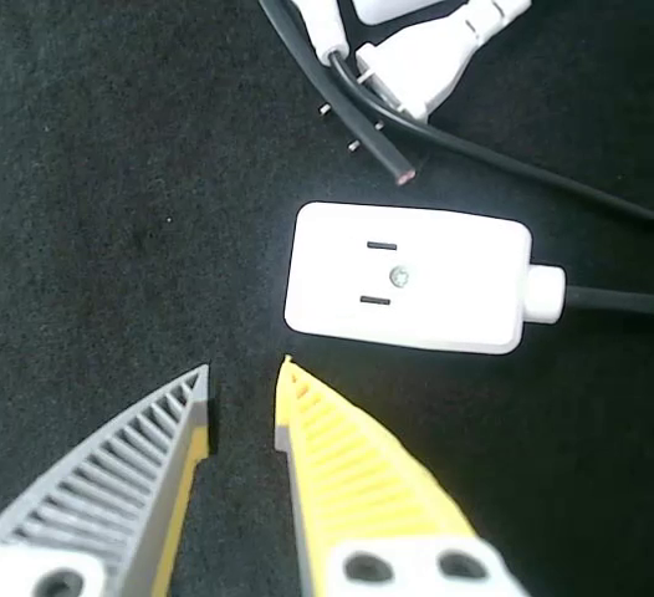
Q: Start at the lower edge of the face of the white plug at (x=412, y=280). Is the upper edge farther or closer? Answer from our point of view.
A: Farther
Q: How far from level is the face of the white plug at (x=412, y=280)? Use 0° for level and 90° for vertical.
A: 1°
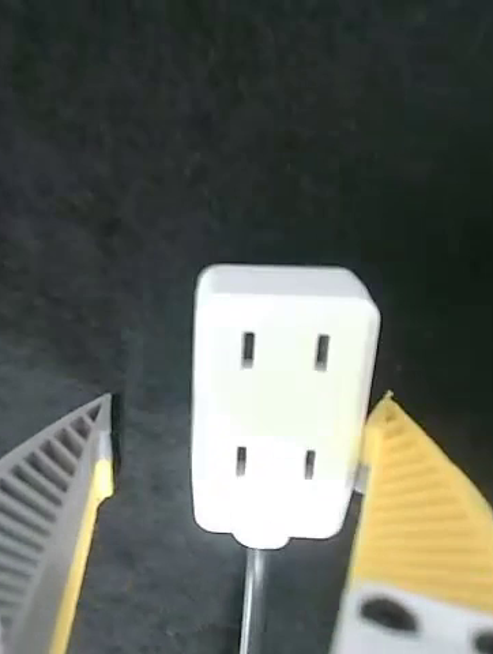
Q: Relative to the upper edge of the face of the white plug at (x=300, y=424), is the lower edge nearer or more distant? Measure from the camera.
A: More distant
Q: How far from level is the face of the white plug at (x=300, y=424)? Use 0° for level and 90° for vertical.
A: 12°
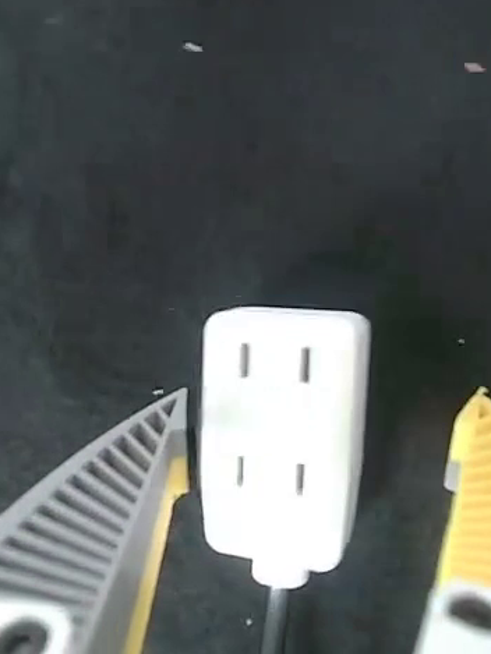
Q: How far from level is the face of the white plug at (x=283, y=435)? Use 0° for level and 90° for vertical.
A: 3°
